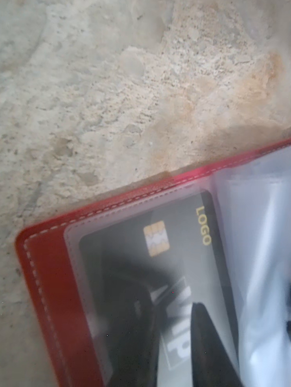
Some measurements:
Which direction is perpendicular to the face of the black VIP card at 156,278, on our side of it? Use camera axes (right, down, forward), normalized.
x=0.32, y=0.13, z=-0.94
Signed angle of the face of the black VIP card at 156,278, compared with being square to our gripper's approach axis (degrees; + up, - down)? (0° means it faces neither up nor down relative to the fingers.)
24
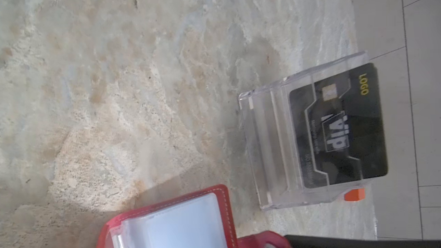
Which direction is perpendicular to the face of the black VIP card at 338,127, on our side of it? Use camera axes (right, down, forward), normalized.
x=0.02, y=-0.07, z=-1.00
